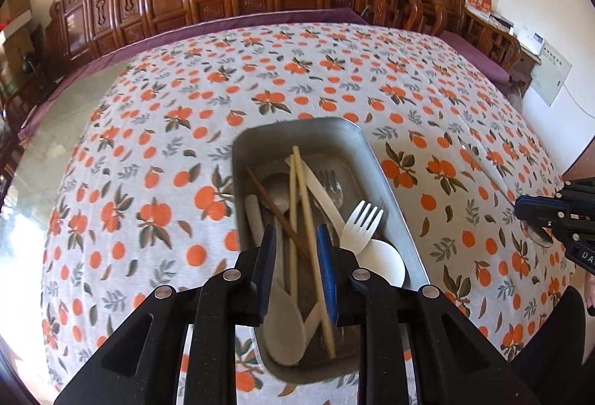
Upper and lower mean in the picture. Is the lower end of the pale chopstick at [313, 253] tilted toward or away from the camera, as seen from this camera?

toward

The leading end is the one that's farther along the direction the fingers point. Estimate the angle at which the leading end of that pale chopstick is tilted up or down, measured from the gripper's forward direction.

up by 46 deg

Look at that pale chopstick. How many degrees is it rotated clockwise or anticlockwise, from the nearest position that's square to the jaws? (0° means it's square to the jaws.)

anticlockwise by 11 deg

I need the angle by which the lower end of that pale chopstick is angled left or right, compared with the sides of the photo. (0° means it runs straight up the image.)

right by 9 deg

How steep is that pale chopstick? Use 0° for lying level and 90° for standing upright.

6 deg

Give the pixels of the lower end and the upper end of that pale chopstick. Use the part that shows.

[330, 359] and [296, 145]

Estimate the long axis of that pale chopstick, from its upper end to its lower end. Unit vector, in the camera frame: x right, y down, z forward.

(0.14, 0.92, -0.36)

